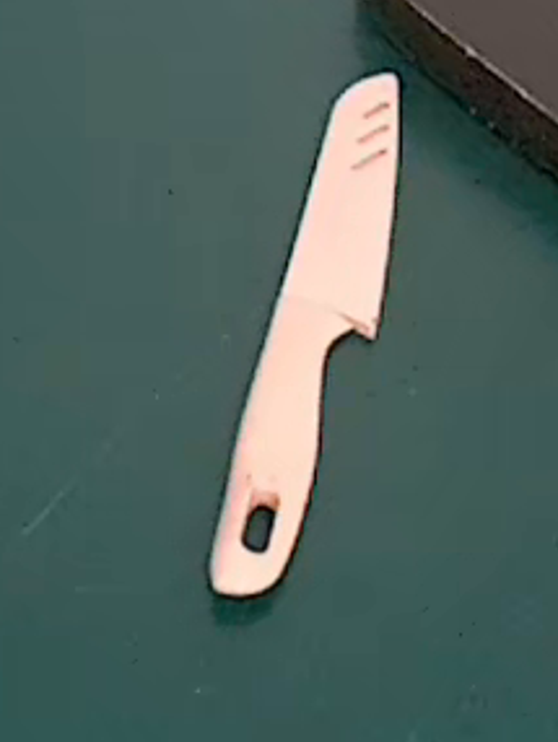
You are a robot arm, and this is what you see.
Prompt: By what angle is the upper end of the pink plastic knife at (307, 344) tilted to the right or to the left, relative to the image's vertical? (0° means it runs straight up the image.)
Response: 17 deg to the right.

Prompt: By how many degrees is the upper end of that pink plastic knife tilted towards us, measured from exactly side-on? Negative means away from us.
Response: -47

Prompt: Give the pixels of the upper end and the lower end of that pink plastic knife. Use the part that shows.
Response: (387, 74) and (231, 597)

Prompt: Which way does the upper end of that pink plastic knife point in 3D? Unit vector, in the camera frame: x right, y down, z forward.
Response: x=0.24, y=-0.67, z=0.70

